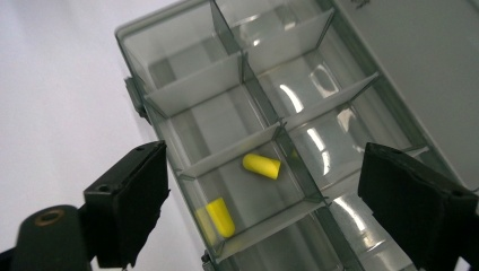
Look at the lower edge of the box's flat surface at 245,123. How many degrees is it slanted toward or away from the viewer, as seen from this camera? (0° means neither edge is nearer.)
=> 15 degrees toward.
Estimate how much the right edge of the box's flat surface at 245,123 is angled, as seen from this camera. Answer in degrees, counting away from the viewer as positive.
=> 0
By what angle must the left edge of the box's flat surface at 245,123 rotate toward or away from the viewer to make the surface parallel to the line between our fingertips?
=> Turn it 2 degrees toward the viewer.
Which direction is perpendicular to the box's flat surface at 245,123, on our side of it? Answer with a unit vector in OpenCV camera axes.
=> (-0.03, -0.20, -0.98)
